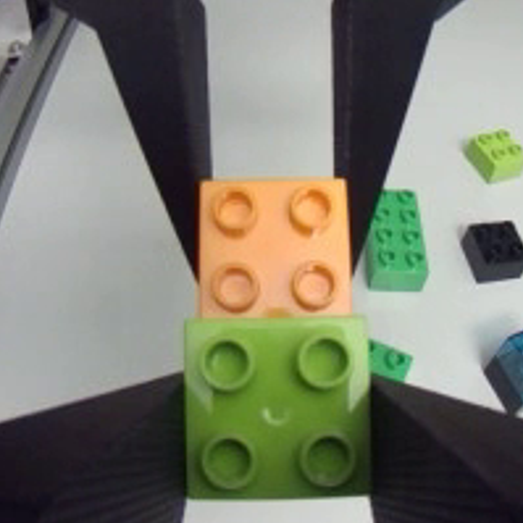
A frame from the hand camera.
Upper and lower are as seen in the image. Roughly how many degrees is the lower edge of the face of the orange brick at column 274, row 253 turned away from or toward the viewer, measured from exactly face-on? 13° toward
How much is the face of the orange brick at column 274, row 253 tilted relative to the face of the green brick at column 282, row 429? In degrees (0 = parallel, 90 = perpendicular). 5°
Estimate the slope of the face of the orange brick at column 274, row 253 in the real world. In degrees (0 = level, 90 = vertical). 24°
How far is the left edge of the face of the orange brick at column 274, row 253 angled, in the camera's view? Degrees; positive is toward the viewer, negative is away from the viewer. 2
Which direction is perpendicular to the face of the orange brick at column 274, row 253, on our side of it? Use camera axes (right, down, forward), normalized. [0.01, -0.22, -0.98]
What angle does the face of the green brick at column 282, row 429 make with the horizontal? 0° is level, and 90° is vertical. 29°
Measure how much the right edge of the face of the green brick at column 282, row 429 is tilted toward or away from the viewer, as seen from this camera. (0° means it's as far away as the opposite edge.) 0°
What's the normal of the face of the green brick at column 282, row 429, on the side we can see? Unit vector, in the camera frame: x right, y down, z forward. [-0.04, -0.14, -0.99]
